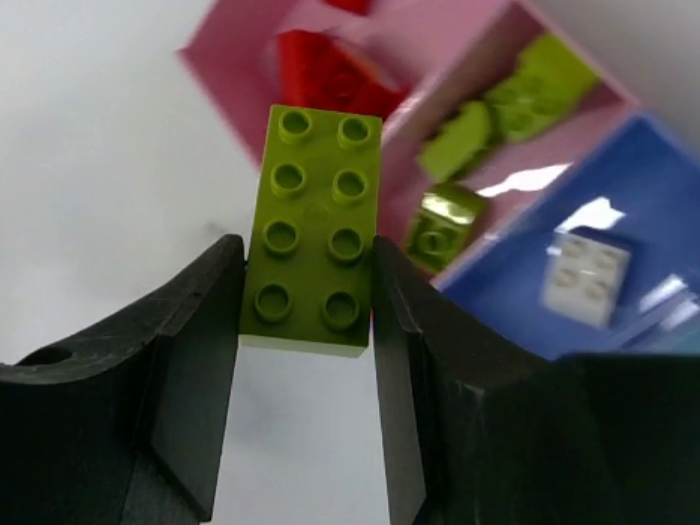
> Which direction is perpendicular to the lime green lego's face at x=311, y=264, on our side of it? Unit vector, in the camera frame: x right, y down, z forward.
(0.05, -0.23, -0.97)
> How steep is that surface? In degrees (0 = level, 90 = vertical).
43 degrees
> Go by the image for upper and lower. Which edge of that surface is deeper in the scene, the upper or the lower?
upper
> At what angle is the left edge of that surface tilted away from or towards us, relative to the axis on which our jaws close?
towards by 1 degree
